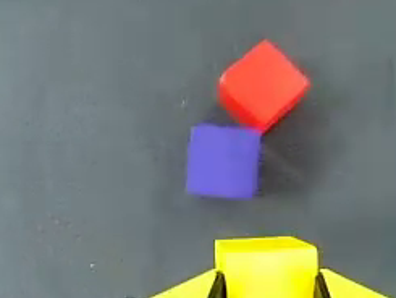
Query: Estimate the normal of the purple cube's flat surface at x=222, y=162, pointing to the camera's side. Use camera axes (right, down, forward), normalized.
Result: [-0.05, -0.15, -0.99]
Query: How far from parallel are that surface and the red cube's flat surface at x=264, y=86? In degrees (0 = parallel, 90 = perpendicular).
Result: 2 deg
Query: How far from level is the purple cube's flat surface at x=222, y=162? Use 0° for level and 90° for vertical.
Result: 1 deg
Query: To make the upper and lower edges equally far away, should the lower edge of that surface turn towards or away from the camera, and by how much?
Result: Turn it 6 deg away from the camera
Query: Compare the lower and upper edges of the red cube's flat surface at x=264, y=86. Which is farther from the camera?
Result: The upper edge
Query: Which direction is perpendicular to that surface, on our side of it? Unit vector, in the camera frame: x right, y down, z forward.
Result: [-0.08, -0.16, -0.98]
